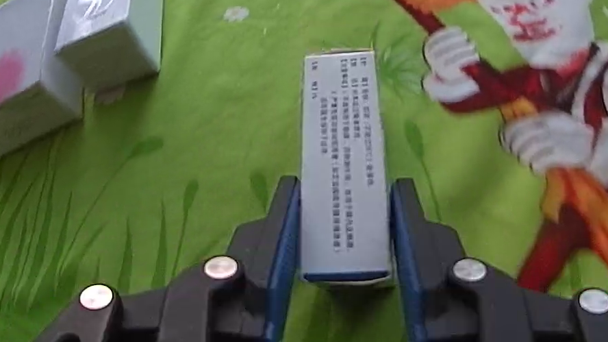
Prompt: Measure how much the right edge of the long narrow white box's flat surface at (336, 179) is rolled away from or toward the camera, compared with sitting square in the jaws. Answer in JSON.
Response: {"direction": "toward", "degrees": 2}

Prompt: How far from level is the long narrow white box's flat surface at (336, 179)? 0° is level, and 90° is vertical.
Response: 6°

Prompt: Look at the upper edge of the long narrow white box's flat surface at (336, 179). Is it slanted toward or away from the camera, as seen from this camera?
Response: away

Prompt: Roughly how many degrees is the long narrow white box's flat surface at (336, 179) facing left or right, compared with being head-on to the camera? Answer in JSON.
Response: {"direction": "left", "degrees": 3}

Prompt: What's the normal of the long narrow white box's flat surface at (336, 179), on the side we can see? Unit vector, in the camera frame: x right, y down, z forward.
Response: [-0.11, -0.45, -0.88]

